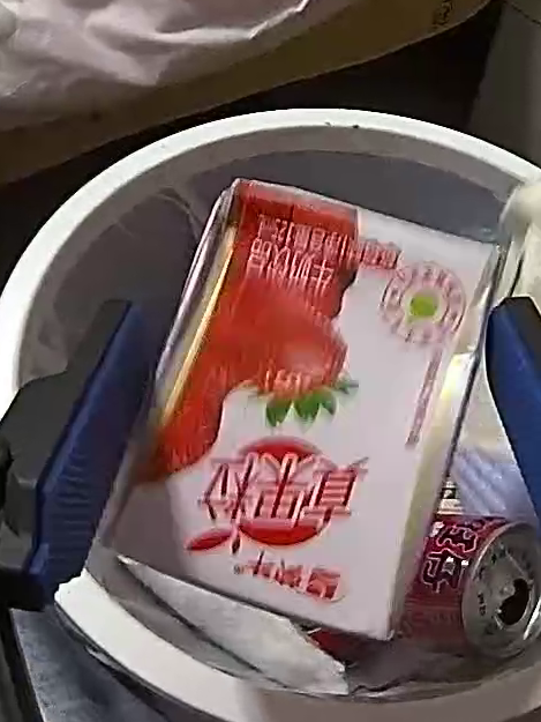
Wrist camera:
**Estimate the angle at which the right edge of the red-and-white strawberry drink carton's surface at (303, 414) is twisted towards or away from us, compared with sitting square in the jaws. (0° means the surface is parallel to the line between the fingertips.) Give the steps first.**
Normal (right, down, forward): [-0.16, -0.30, -0.94]
Line between the fingertips: [1.00, 0.01, -0.06]
Result: Towards by 6°

